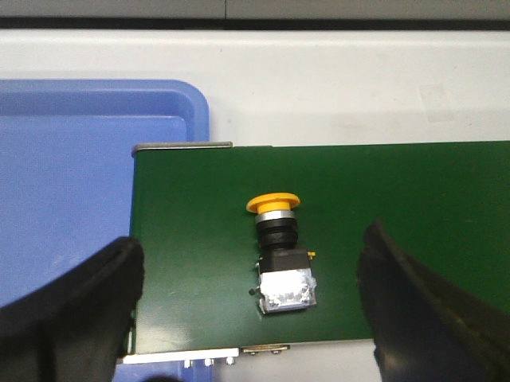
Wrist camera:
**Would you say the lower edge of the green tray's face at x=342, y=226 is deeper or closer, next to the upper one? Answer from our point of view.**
Closer

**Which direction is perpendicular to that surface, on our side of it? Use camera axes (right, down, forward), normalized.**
(0.06, -0.35, -0.93)

